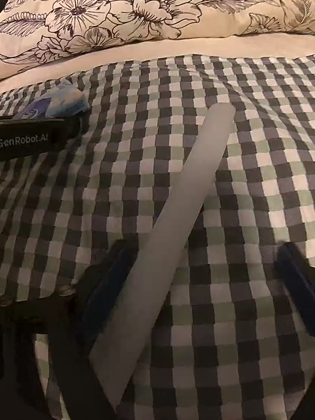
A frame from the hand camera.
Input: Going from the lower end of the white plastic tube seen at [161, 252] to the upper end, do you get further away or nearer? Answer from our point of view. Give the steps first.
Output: Ends: upper [230, 103]; lower [97, 398]
Axis, lower to upper (right, down, forward): [0.42, -0.81, 0.41]
Result: Further away.
